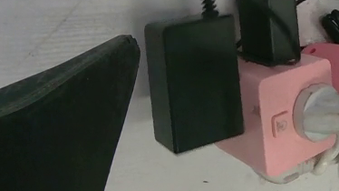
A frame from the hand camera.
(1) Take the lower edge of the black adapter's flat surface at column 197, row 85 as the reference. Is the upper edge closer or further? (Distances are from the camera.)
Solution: Closer
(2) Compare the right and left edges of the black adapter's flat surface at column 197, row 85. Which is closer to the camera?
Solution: Left
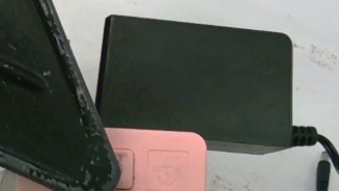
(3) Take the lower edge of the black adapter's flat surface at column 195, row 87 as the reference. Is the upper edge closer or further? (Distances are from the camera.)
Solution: Further
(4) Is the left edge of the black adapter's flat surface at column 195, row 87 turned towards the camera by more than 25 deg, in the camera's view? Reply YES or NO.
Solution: NO
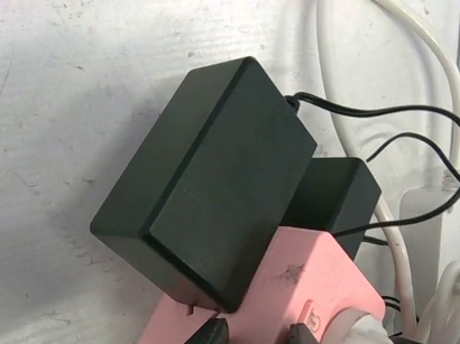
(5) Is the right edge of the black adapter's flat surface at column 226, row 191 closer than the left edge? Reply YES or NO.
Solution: NO
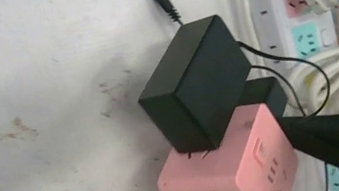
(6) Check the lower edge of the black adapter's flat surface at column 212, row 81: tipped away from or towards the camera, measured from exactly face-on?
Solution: Towards
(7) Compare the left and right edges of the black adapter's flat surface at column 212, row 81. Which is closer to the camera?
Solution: Left
